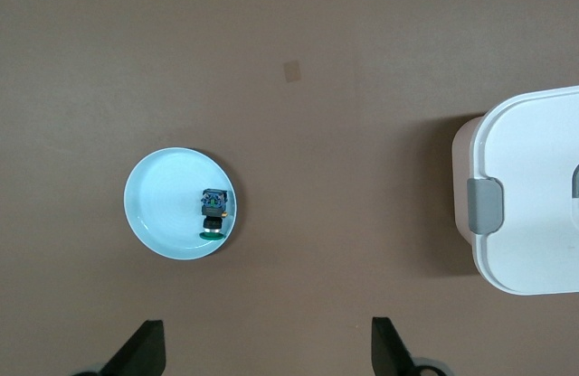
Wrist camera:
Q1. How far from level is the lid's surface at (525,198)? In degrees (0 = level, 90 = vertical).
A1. 1 degree

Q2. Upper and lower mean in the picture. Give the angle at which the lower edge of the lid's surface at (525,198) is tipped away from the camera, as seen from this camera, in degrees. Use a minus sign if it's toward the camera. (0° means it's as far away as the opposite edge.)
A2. 12

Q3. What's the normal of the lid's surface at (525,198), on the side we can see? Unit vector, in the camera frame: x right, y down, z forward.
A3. (-0.06, 0.15, -0.99)

